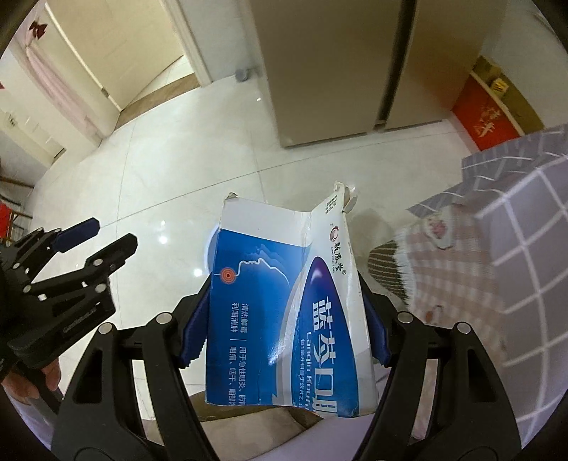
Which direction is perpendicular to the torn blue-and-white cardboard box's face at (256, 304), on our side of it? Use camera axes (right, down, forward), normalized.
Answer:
x=0.37, y=-0.36, z=-0.86
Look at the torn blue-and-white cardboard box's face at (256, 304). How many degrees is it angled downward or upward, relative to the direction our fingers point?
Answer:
41 degrees up.
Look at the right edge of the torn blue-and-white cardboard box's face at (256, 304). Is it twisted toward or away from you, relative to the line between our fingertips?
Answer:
Away.
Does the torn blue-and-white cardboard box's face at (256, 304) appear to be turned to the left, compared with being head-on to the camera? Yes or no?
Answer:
No.
